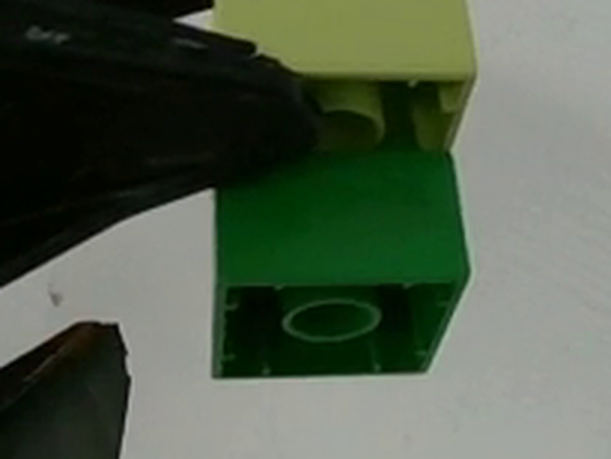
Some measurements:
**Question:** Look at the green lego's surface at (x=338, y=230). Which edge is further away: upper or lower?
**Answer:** Upper.

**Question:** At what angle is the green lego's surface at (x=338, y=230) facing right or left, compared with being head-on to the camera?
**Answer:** Right by 3°.

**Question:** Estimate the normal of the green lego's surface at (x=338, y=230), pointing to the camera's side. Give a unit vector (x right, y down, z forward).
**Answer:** (0.03, -0.40, -0.92)

